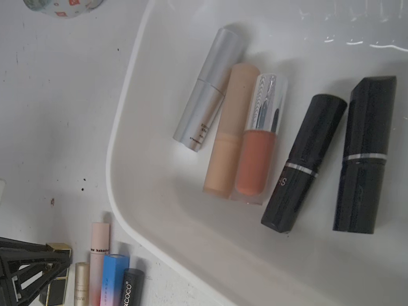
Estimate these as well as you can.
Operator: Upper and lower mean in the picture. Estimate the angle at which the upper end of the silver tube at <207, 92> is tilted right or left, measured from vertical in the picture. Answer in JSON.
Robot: {"direction": "right", "degrees": 23}
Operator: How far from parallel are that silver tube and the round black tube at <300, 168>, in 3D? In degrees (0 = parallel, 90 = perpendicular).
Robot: 7 degrees
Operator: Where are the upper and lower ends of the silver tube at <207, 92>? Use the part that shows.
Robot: <234, 27> and <185, 146>
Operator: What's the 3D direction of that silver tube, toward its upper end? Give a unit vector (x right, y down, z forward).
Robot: x=0.43, y=-0.90, z=-0.01
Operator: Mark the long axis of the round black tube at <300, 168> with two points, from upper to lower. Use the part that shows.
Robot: <332, 95> and <274, 230>
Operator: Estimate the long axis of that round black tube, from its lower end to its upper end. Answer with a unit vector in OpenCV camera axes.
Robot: x=0.33, y=-0.94, z=0.06
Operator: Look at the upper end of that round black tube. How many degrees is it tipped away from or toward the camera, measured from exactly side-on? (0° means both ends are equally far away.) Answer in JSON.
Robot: {"direction": "away", "degrees": 7}
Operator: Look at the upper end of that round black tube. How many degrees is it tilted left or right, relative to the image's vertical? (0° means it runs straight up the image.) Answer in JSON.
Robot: {"direction": "right", "degrees": 23}
